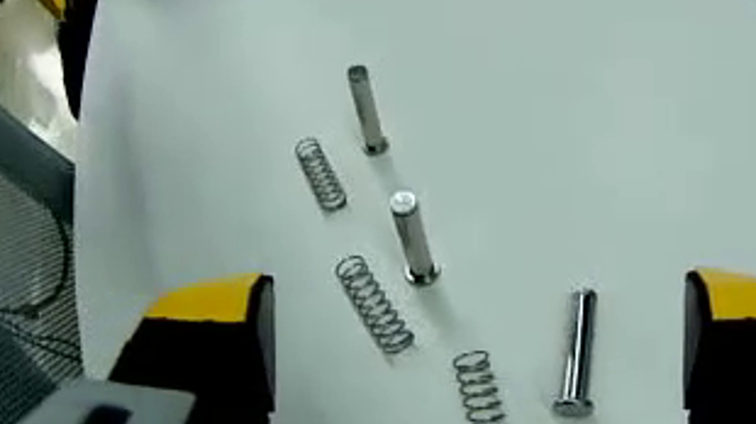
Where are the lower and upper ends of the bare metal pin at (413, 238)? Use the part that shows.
(427, 284) and (399, 191)
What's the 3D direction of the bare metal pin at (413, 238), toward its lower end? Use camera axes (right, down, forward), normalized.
[0.20, 0.62, 0.76]
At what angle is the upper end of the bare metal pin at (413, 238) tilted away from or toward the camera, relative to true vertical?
away from the camera by 1 degree
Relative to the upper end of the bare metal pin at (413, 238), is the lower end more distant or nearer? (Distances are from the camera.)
more distant
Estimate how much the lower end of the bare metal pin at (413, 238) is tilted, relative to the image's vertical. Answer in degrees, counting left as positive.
-16
